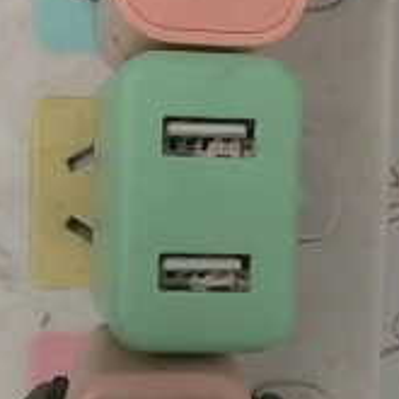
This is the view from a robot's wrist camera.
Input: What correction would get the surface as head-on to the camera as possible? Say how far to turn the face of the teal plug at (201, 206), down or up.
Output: turn it 2° down
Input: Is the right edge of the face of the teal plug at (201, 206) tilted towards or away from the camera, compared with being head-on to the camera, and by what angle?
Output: 7° away
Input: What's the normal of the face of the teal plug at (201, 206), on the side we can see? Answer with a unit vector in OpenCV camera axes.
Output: x=0.13, y=-0.04, z=-0.99
